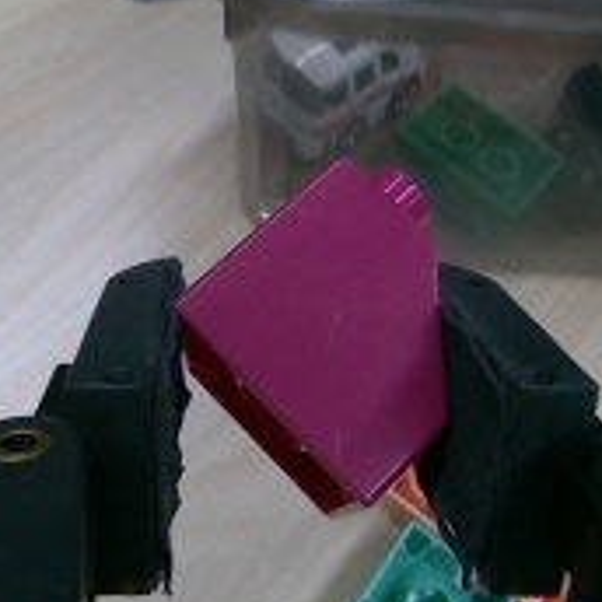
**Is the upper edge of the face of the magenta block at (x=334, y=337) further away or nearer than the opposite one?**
Further away.

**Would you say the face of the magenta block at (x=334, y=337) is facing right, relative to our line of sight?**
Yep.

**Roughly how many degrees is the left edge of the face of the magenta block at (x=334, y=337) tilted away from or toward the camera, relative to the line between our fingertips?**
3 degrees toward.

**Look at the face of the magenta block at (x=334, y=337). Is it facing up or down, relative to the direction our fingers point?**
Up.

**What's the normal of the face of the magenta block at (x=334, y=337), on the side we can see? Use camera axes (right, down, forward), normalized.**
x=0.14, y=-0.30, z=-0.94

